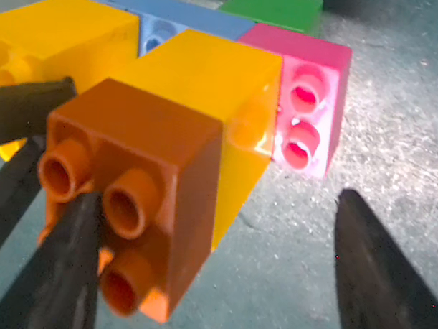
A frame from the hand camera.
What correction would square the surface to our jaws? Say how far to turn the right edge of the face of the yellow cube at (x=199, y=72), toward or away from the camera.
turn it 5° toward the camera
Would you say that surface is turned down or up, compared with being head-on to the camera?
up
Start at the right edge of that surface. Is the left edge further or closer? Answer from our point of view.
closer
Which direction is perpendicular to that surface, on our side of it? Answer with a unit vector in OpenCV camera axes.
x=0.11, y=-0.79, z=-0.61
